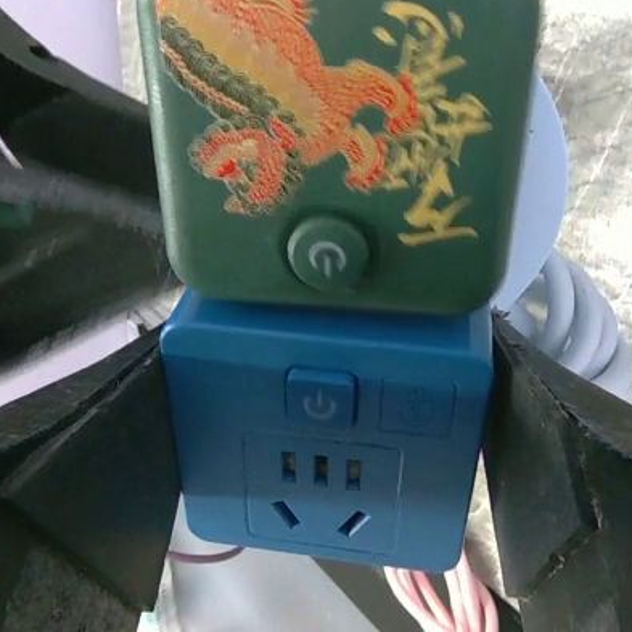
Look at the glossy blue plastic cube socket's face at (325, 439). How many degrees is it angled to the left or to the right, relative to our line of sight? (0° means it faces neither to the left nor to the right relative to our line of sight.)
13° to the left
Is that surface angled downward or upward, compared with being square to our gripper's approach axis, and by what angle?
25° upward
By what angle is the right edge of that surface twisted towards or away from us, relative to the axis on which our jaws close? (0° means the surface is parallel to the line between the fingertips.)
7° towards us
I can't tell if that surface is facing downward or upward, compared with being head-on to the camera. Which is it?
downward
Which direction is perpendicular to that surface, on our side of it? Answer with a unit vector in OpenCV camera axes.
[-0.18, 0.51, -0.84]
